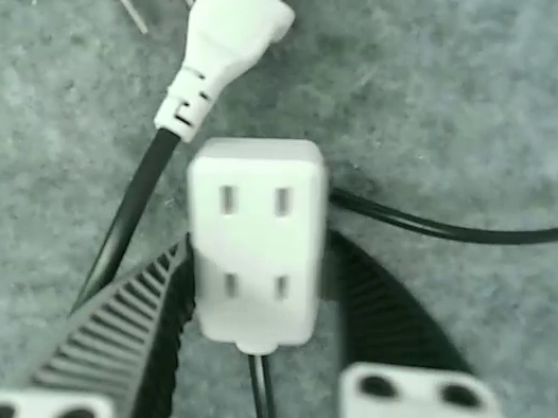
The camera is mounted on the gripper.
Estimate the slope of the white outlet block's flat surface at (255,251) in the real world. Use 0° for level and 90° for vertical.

16 degrees

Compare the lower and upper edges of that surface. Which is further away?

Lower

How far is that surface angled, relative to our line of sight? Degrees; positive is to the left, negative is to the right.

7

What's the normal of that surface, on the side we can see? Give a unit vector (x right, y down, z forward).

x=-0.06, y=0.42, z=-0.91

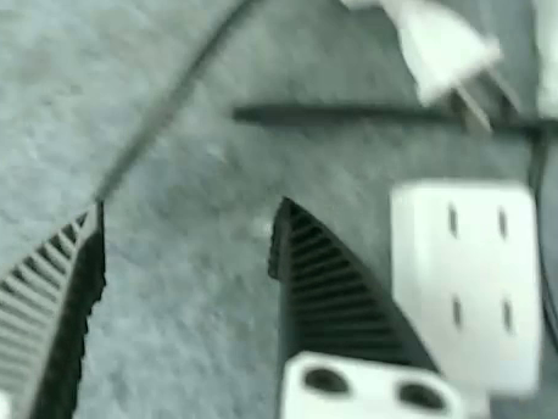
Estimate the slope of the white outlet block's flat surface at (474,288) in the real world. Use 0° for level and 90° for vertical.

3 degrees

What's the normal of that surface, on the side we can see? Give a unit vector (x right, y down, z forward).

x=0.11, y=0.00, z=-0.99

